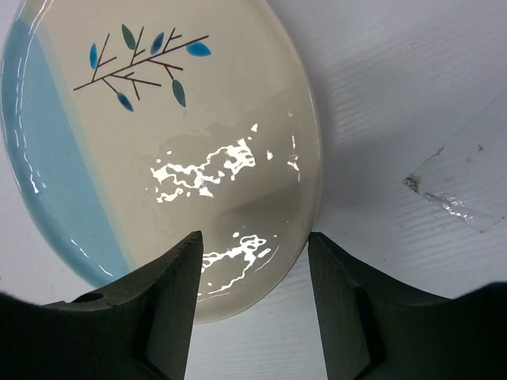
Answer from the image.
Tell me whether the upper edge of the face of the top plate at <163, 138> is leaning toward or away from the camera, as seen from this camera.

Toward the camera

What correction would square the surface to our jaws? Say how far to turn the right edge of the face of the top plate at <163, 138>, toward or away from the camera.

Turn it away from the camera by 18°

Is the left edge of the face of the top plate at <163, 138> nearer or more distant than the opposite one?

More distant

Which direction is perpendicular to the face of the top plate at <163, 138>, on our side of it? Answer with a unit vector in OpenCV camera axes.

[-0.32, 0.26, -0.91]

